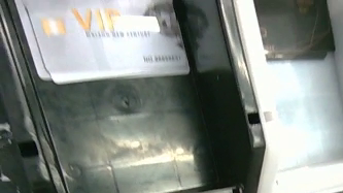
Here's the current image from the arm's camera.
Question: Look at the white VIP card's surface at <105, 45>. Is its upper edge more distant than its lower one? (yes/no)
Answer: Yes.

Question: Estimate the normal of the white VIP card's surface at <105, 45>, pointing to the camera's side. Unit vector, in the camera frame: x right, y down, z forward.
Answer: x=0.16, y=-0.22, z=-0.96

